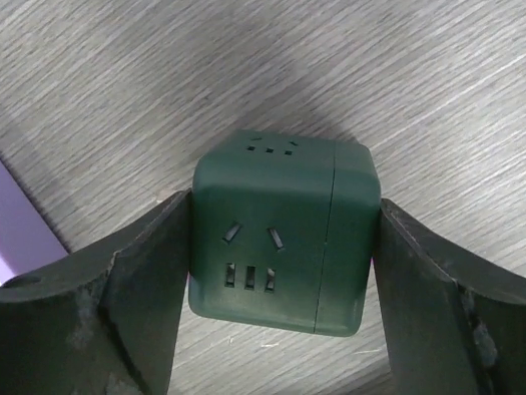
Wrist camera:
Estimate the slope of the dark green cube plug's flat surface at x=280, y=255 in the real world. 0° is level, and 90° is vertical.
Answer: 5°
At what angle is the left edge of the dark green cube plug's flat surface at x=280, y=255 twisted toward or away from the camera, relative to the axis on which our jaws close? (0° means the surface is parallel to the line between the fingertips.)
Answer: 5° away
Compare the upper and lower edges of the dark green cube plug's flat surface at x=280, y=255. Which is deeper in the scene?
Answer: lower
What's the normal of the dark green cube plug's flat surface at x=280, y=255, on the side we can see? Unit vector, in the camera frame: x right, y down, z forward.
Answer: (-0.15, 0.24, -0.96)
